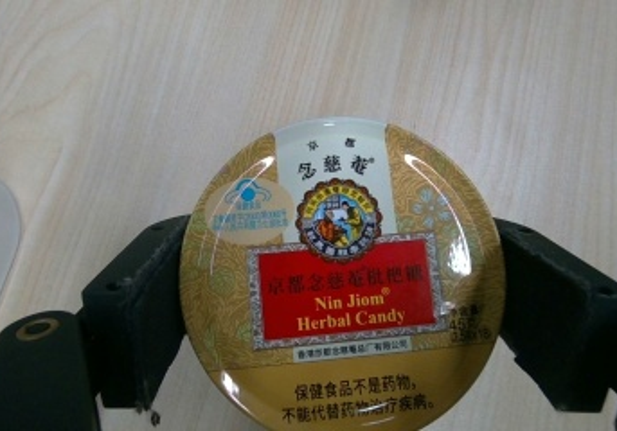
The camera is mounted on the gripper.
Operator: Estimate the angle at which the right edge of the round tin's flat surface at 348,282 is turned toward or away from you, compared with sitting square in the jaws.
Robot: away by 2°
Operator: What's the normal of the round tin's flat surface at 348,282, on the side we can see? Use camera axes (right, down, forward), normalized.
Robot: (0.06, -0.10, -0.99)
